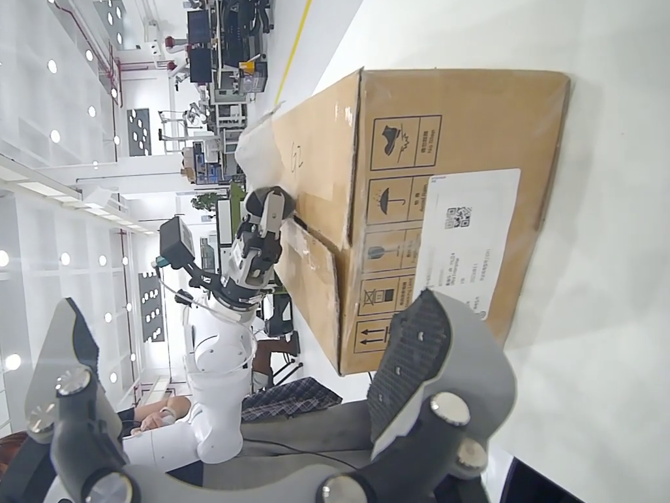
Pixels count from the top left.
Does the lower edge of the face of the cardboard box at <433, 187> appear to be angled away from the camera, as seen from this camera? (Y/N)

Y

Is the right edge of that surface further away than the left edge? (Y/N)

Y

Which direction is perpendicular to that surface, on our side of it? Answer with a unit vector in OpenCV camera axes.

[0.31, 0.38, -0.87]

